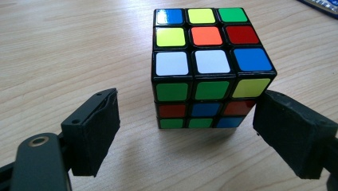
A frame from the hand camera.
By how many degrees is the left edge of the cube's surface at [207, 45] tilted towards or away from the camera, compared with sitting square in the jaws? 0 degrees.
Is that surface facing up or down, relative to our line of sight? Up.
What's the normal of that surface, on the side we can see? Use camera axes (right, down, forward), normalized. [0.00, -0.49, -0.87]
